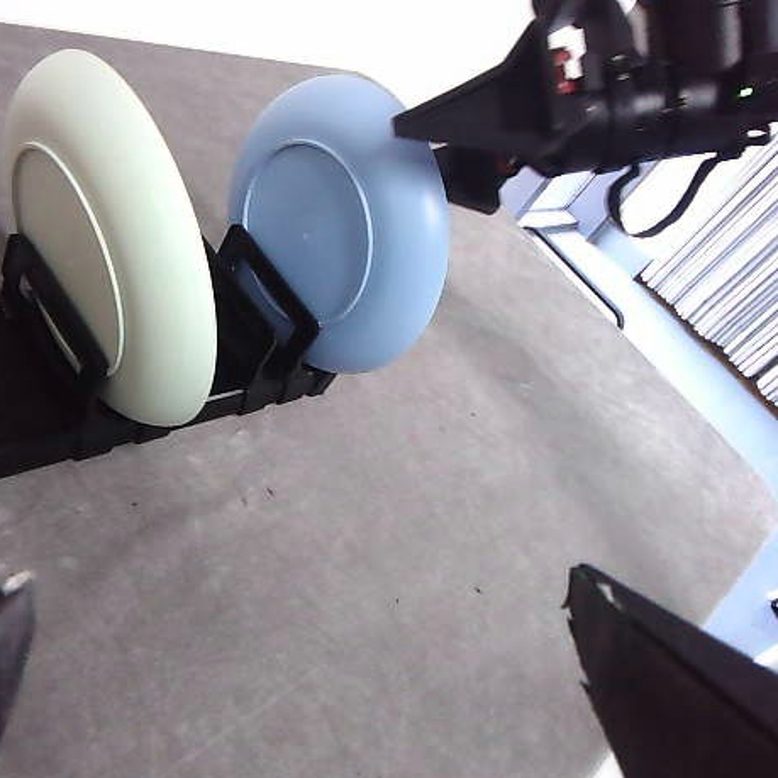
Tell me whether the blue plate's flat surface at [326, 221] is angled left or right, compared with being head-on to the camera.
Left
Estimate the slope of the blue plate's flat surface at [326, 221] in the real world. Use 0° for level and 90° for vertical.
84°
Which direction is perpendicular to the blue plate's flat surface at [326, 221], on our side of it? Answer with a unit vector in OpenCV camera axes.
x=-0.67, y=0.22, z=-0.71
